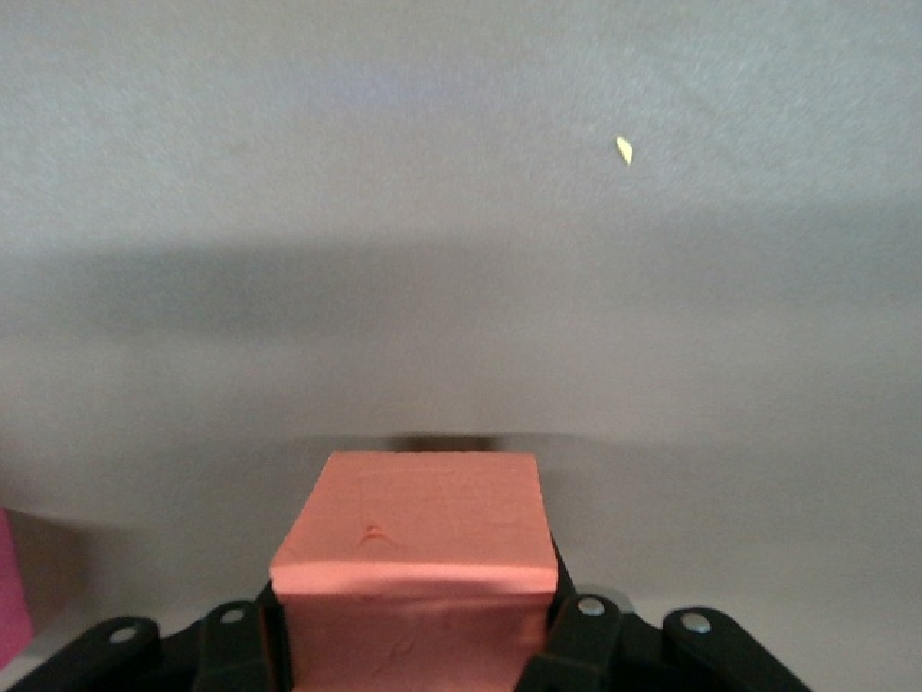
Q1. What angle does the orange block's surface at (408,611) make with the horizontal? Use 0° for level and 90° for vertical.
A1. 2 degrees

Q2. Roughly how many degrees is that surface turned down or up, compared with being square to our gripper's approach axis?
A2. down by 7 degrees

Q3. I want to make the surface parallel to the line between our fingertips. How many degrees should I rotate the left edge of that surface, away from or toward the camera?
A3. turn it toward the camera by 1 degree

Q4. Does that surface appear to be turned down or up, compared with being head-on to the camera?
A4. down

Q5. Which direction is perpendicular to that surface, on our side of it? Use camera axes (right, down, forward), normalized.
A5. (-0.01, 0.23, -0.97)

